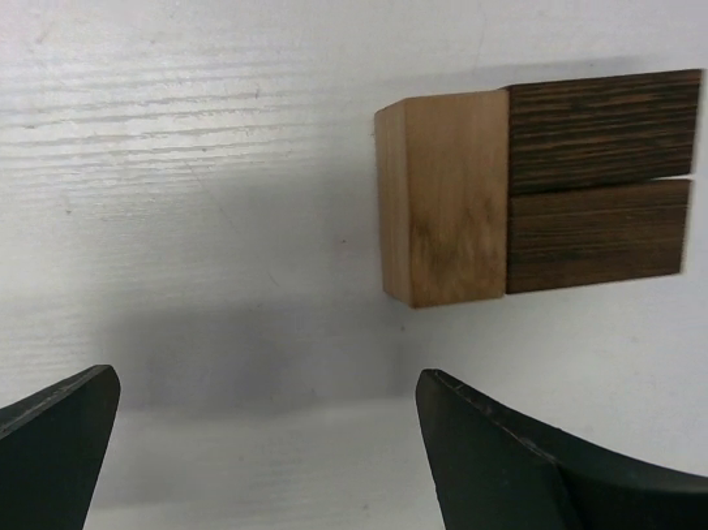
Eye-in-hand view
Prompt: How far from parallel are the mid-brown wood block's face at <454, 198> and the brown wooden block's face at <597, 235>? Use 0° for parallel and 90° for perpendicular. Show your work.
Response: Normal (right, down, forward): (0.23, 0.15, -0.96)
Other normal: (0.26, 0.15, -0.95)
Result: 1 degree.

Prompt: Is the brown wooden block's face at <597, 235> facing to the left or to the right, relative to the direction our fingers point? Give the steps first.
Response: Normal (right, down, forward): (0.26, 0.15, -0.95)
Fingers: (-0.08, -0.70, 0.71)
Result: To the right.

